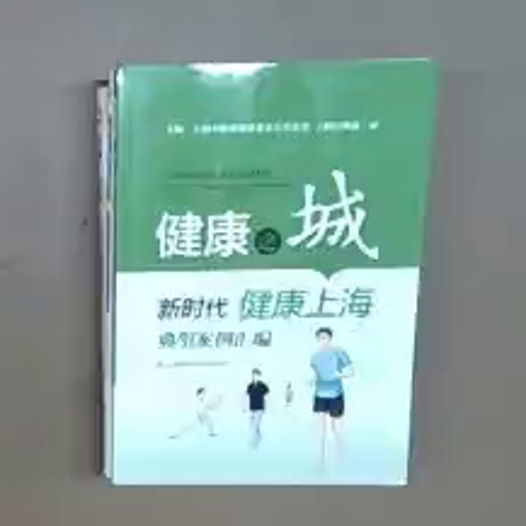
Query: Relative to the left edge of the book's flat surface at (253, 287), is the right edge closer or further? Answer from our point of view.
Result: further
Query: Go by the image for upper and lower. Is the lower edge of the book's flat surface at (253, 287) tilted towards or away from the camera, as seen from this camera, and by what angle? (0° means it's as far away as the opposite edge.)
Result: 7 deg away from the camera
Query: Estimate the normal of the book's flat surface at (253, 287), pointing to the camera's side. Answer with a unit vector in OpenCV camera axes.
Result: (0.26, 0.10, -0.96)
